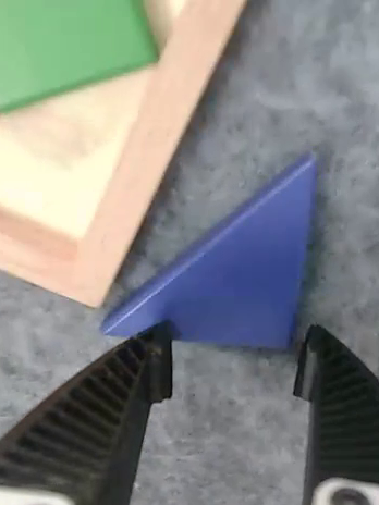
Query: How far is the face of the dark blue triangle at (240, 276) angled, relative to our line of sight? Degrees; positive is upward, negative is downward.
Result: -27
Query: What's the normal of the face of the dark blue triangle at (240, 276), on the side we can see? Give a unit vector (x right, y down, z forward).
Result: (-0.09, 0.41, -0.91)
